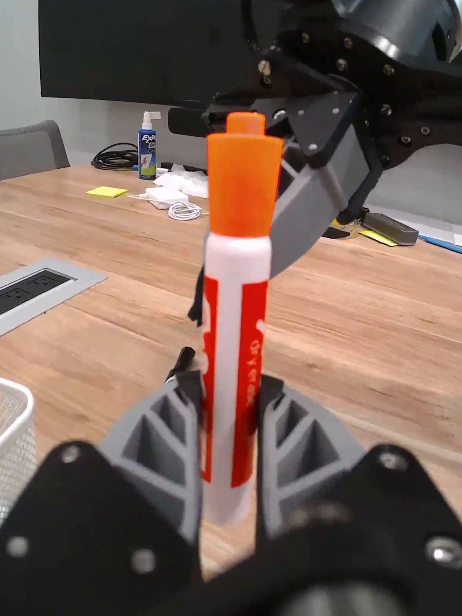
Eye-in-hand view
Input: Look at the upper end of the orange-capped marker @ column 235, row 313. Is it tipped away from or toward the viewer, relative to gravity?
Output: Away from the viewer.
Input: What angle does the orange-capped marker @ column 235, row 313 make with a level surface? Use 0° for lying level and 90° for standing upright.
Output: 79 degrees.
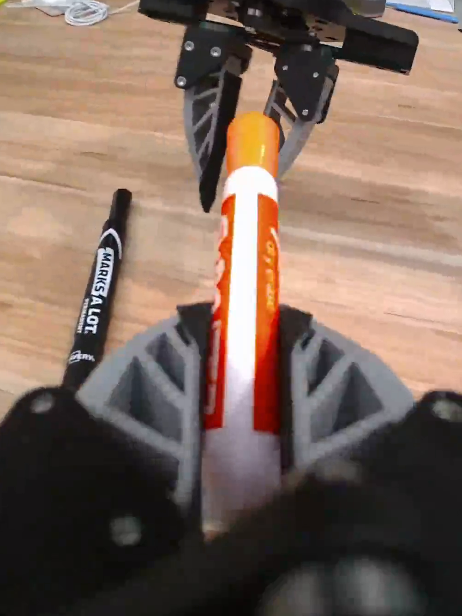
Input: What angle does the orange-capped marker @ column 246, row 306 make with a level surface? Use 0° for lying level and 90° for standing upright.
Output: 8 degrees.
